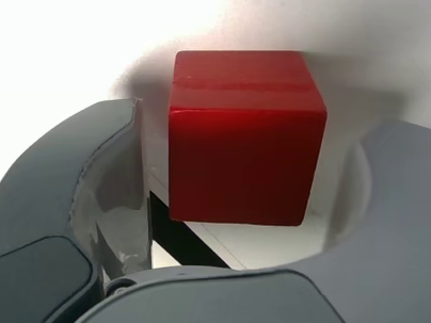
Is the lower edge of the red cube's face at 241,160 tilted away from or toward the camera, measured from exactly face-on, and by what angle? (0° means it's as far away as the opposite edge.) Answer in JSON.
{"direction": "away", "degrees": 34}
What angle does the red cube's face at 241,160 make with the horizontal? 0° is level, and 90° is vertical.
2 degrees
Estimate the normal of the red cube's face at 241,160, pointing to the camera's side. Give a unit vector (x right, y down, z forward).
[-0.01, 0.57, -0.82]
